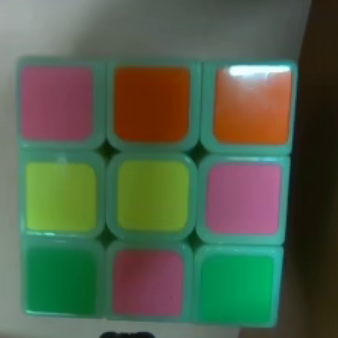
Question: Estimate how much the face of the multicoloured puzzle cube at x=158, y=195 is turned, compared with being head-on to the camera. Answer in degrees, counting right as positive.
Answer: 1

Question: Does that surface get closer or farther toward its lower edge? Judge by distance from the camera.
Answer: farther

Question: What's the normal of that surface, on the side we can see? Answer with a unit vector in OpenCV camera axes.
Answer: x=0.03, y=0.15, z=-0.99

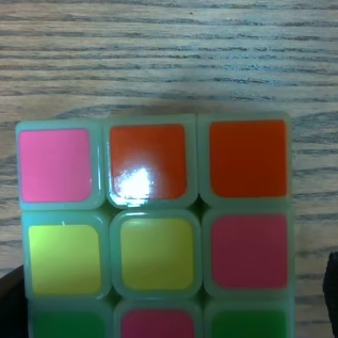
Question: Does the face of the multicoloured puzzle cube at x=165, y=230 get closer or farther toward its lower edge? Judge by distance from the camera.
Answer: farther

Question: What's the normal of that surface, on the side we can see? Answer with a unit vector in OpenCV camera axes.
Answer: x=-0.10, y=0.12, z=-0.99

